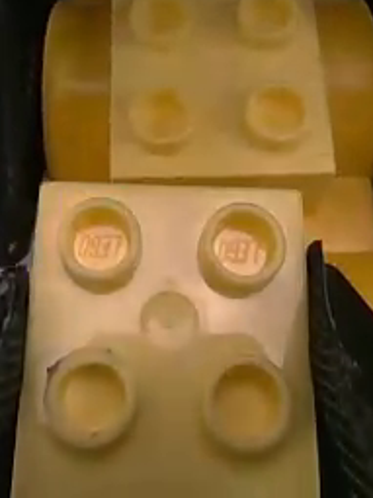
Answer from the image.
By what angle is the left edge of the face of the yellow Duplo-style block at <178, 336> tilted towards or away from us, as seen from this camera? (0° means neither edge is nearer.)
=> 2 deg towards us
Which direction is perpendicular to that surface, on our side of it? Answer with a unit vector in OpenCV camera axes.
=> x=0.05, y=-0.21, z=-0.98
